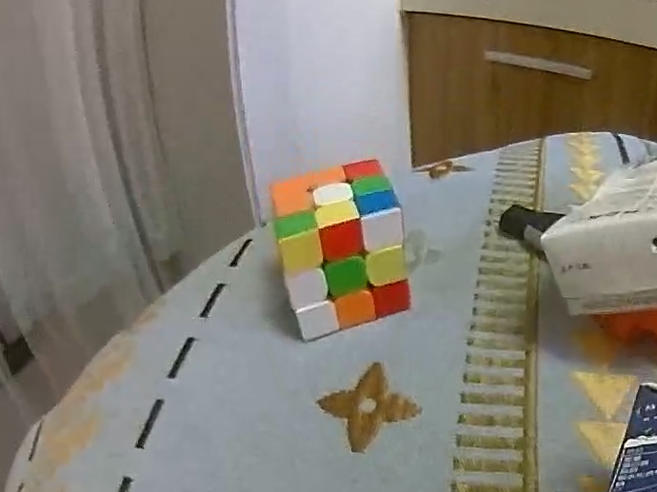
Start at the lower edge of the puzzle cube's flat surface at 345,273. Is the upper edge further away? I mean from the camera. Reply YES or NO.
NO
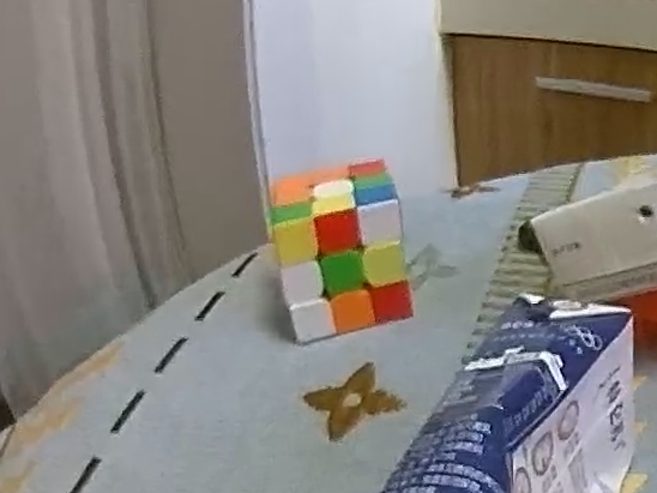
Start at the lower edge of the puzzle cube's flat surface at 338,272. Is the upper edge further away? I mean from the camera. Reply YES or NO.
NO
